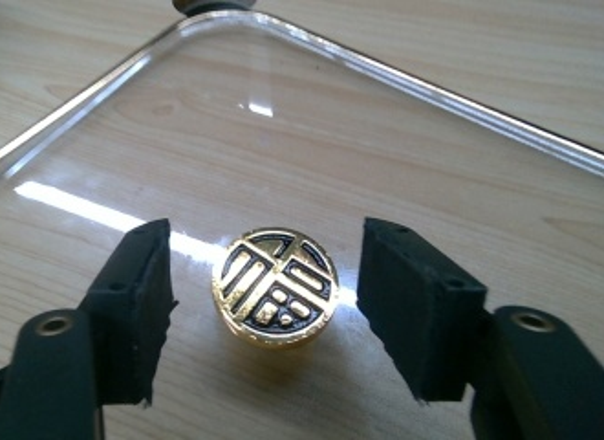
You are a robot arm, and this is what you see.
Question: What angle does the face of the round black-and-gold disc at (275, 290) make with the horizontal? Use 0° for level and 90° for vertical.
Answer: 4°.

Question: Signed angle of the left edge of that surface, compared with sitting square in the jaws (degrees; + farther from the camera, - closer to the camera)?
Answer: 7

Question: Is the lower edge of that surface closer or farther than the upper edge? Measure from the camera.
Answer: Closer.

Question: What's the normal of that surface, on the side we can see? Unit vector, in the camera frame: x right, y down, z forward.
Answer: [0.04, -0.53, -0.85]

